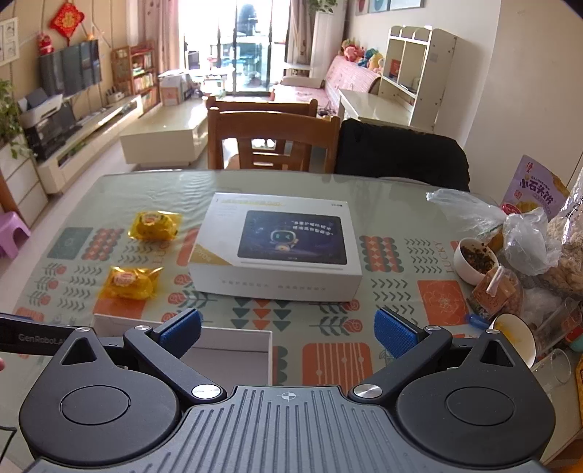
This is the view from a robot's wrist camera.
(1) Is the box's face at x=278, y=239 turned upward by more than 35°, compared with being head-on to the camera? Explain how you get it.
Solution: Normal (right, down, forward): (0.08, -0.72, -0.69)
Result: Yes.
